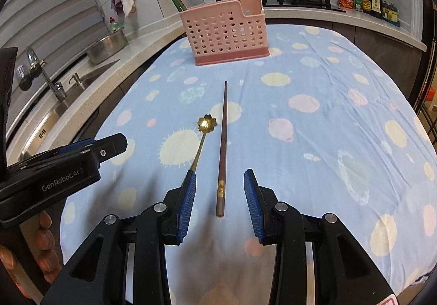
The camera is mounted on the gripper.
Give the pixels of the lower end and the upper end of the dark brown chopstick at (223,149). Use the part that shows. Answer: (219,217) and (226,81)
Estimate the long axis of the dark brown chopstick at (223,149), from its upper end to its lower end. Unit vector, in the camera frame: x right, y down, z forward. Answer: [-0.06, 0.81, -0.58]
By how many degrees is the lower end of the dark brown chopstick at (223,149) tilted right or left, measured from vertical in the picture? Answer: 3° left
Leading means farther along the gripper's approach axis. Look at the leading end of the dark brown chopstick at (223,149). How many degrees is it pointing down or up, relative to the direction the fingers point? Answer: 33° up
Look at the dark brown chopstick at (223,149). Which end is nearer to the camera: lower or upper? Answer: lower
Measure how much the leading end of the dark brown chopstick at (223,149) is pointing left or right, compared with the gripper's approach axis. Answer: 4° right
